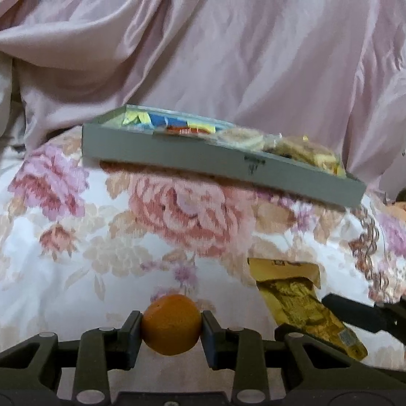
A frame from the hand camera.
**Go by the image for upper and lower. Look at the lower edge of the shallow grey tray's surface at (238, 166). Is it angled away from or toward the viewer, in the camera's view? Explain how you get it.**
Normal (right, down, forward): x=0.04, y=0.58, z=-0.82
Result: Away from the viewer

